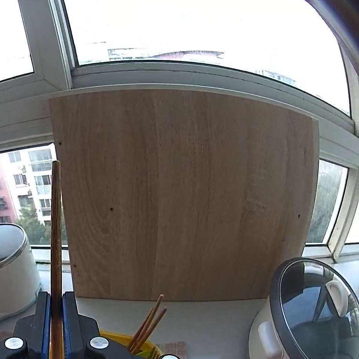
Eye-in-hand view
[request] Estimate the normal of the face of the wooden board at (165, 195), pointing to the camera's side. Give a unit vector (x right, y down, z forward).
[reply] x=0.20, y=0.20, z=-0.96
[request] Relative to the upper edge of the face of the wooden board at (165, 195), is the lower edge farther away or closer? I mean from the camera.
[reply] Farther away.
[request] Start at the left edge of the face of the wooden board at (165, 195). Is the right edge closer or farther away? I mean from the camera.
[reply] Farther away.
